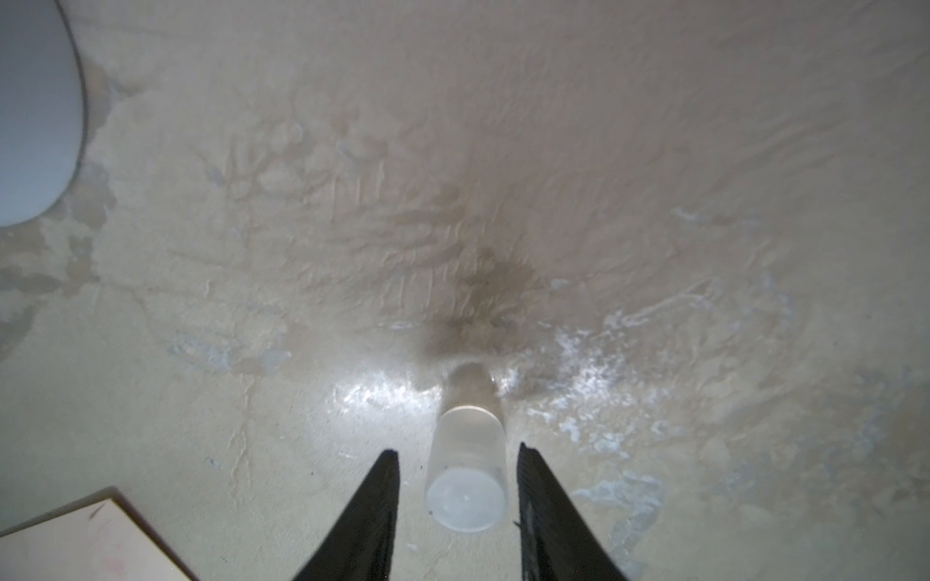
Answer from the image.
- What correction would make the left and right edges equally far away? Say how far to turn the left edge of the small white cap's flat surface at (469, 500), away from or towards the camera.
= Turn it 4° towards the camera
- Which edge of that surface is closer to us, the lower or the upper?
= Upper
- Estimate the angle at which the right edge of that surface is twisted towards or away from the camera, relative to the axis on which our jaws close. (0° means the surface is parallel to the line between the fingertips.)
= 4° towards
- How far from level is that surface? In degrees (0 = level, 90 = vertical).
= 5°
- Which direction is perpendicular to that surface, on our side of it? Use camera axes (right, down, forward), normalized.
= [-0.05, 0.23, -0.97]
